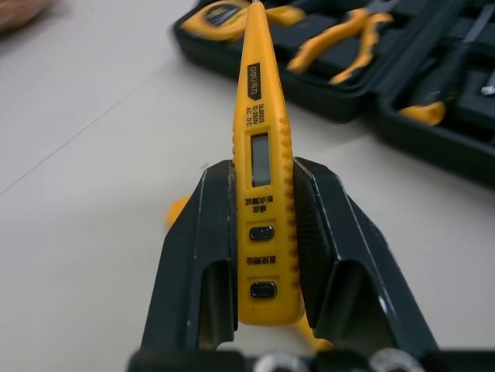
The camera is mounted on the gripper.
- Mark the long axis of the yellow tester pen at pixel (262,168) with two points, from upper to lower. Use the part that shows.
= (256,2) and (268,325)
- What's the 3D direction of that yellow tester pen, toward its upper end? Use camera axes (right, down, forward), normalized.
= (-0.01, -0.90, 0.43)
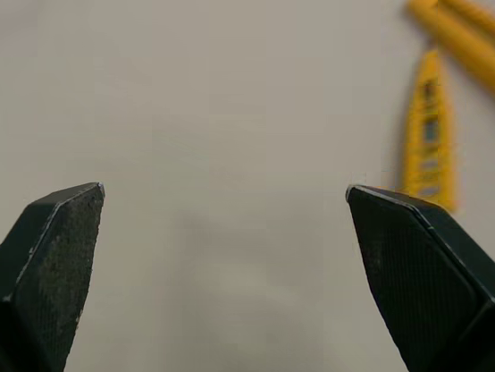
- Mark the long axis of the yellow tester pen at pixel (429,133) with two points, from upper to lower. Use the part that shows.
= (430,49) and (428,210)
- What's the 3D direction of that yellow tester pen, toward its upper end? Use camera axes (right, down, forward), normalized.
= (0.28, -0.74, 0.62)
